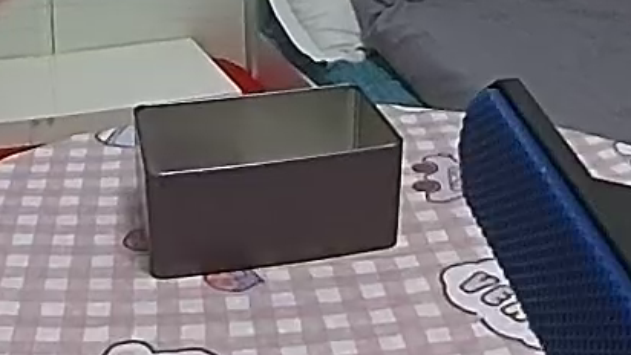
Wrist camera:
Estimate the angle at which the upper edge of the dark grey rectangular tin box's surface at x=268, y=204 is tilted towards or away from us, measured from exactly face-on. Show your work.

Normal (right, down, forward): [0.26, 0.45, -0.85]
Result: Towards by 29°

